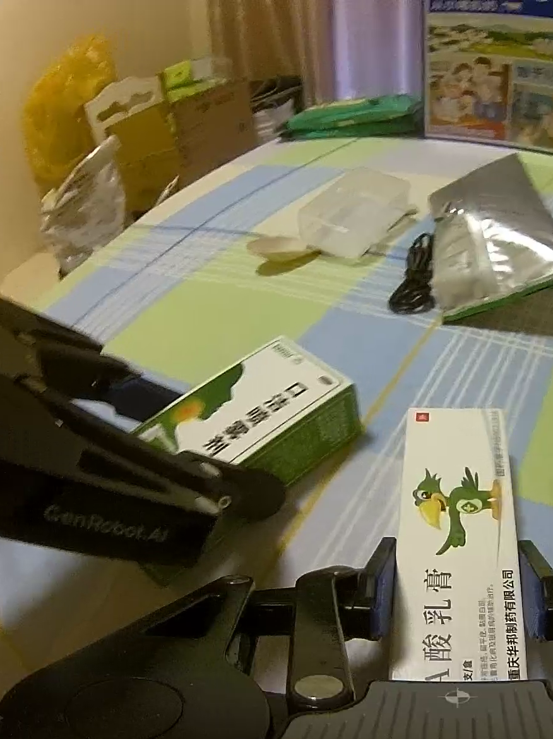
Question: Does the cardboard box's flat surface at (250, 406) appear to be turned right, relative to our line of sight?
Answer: no

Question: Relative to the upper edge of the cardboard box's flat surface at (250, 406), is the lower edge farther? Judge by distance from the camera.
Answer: no

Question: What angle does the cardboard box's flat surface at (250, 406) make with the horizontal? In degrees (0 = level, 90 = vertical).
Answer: 3°

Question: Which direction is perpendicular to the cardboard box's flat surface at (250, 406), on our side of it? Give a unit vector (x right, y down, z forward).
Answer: x=-0.20, y=-0.76, z=-0.62

